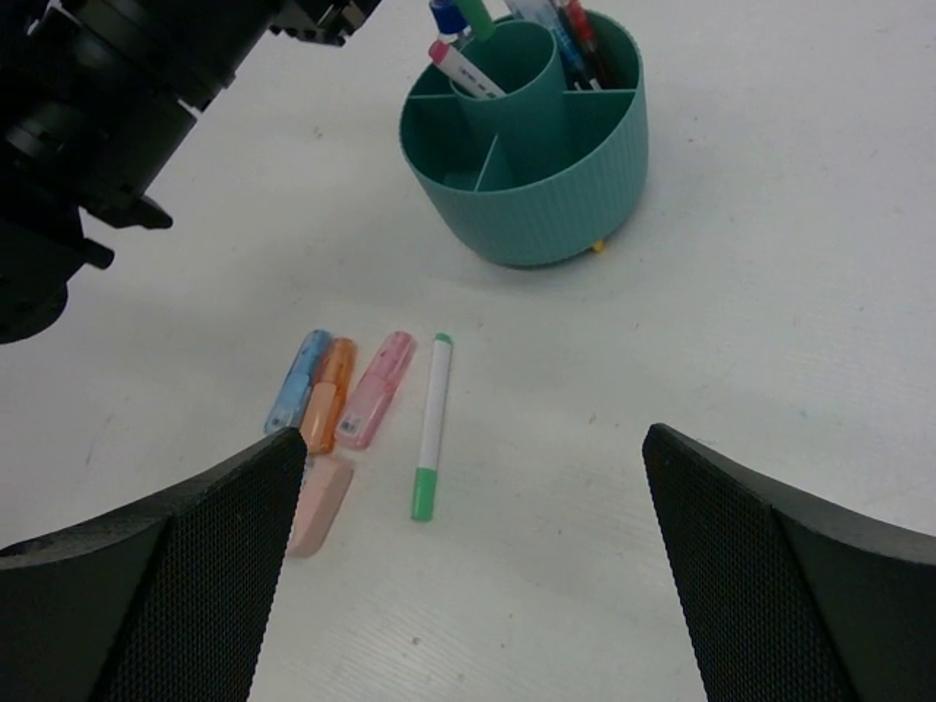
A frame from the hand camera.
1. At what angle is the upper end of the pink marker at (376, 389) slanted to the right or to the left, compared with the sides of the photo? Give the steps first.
Ends: upper (405, 332); lower (347, 447)
Result: To the right by 27°.
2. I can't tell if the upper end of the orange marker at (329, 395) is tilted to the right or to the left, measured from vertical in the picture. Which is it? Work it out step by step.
Ends: upper (347, 338); lower (311, 453)
Result: To the right.
